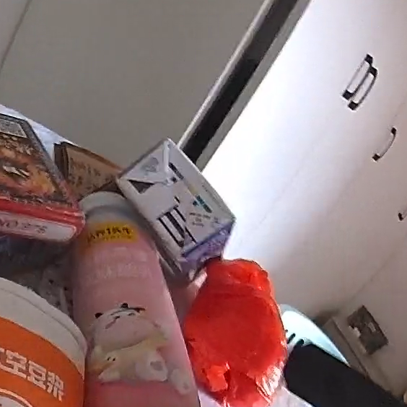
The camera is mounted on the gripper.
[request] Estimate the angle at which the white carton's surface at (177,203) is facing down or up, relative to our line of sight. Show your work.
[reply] Normal (right, down, forward): x=0.00, y=-0.25, z=-0.97
Result: 14° up
